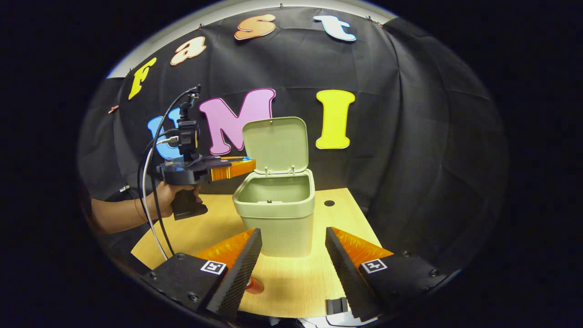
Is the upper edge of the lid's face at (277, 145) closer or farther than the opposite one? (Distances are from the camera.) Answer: Closer
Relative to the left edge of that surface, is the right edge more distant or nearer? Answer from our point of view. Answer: Nearer
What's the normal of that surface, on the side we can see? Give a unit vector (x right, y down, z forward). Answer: [-0.09, 0.47, -0.88]
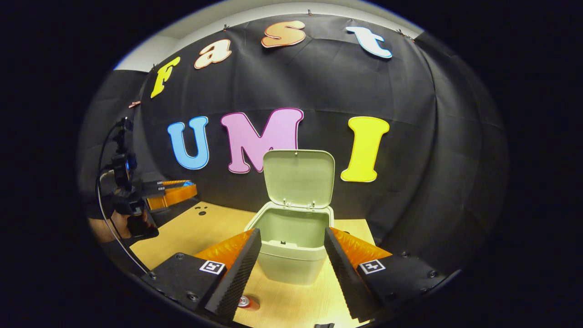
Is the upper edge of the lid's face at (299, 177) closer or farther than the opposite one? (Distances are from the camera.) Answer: Closer
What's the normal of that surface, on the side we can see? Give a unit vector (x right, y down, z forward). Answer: [-0.26, 0.35, -0.90]
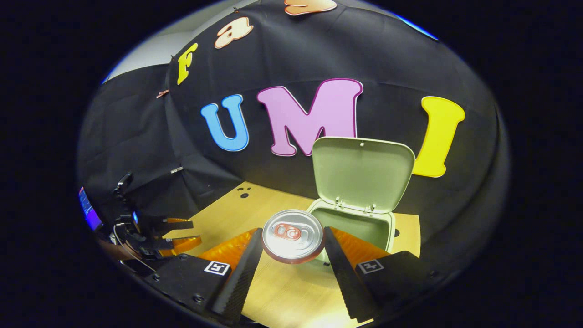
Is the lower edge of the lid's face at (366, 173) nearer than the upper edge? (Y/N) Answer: N
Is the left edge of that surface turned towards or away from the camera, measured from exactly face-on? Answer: Away
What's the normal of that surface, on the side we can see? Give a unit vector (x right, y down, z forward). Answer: [-0.55, 0.51, -0.66]
